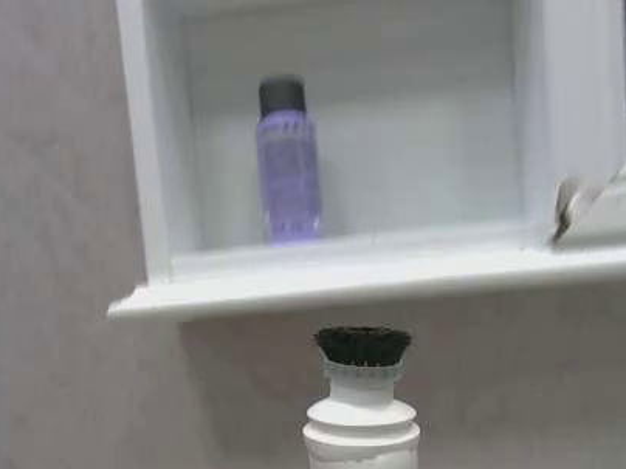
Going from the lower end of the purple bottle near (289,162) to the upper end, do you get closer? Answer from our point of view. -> No
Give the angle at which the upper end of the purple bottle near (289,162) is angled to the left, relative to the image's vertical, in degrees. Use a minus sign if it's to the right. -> 4
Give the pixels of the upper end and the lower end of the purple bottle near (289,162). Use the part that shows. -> (283,77) and (294,241)
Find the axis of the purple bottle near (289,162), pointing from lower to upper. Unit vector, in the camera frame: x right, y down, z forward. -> (-0.07, -0.98, 0.19)
